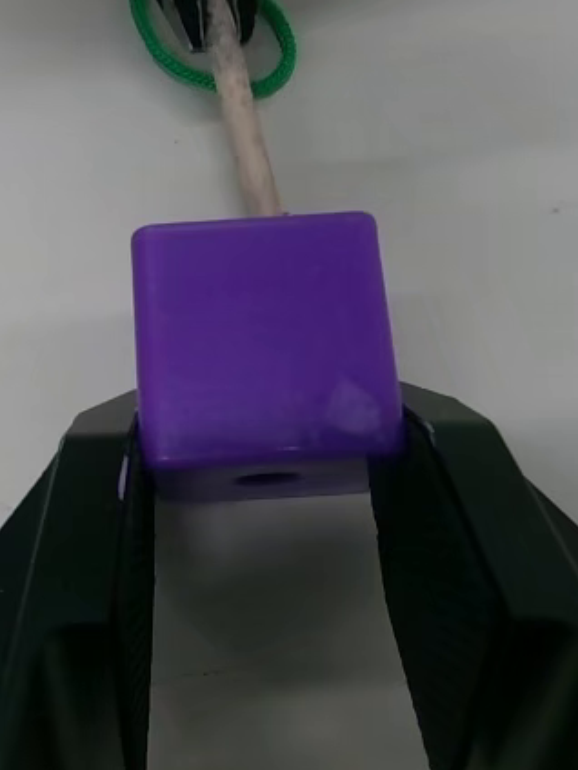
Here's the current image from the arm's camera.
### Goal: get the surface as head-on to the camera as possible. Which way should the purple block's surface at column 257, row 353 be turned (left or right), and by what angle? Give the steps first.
Normal (right, down, forward): (0.09, -0.28, -0.96)
Result: Turn it left by 3°

